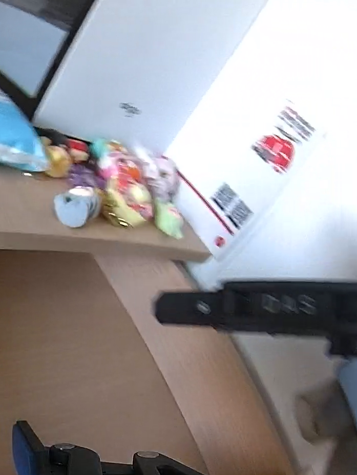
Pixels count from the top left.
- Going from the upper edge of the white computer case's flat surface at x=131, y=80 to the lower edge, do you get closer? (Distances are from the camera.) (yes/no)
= No
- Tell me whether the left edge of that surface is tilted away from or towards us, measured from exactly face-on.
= Towards
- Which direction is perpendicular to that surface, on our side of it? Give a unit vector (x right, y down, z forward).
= x=0.62, y=0.63, z=-0.47
